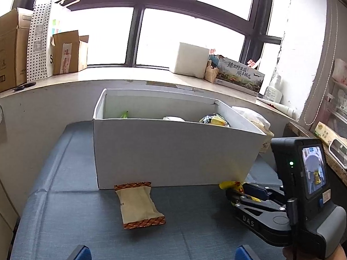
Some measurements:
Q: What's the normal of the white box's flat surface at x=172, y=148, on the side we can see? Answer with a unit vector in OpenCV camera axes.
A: x=0.26, y=0.43, z=-0.86
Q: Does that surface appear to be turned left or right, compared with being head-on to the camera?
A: Right
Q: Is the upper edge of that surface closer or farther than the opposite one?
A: Closer
